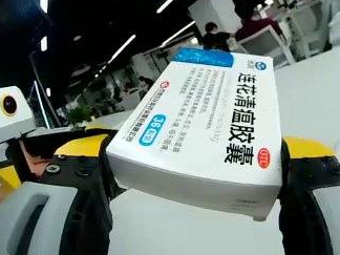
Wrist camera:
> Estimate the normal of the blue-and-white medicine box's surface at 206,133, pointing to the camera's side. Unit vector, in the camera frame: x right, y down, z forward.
x=-0.03, y=-0.68, z=-0.73
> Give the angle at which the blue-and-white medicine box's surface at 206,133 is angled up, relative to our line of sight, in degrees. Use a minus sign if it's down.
42
